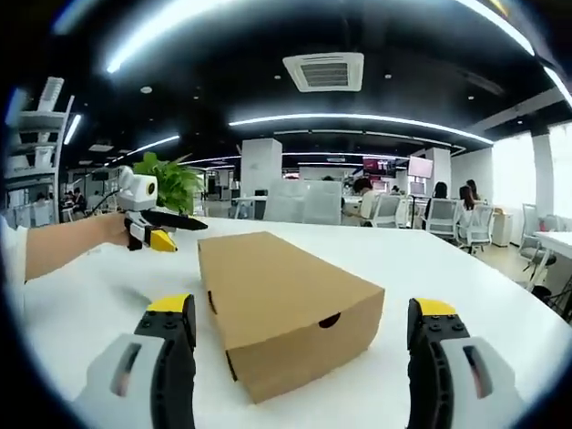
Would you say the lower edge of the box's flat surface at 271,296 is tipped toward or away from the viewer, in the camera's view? toward the viewer
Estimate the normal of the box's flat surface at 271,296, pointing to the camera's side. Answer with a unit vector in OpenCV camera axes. (0.02, -0.99, -0.13)
